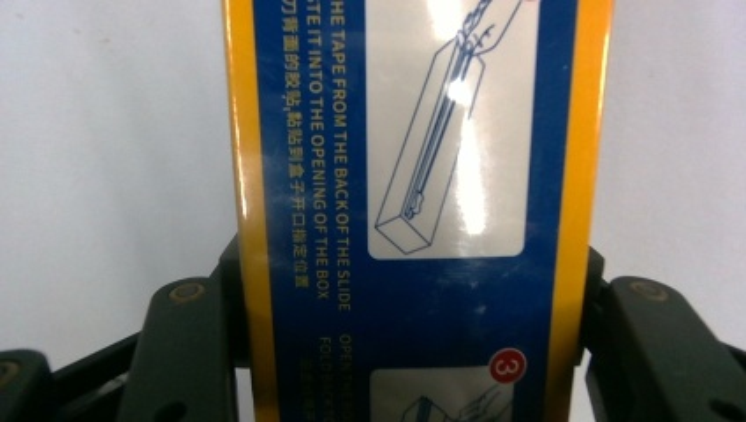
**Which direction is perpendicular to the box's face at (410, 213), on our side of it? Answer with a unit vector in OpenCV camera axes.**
[0.01, 0.20, -0.98]

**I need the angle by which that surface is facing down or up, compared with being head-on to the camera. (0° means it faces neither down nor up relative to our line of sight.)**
12° down.

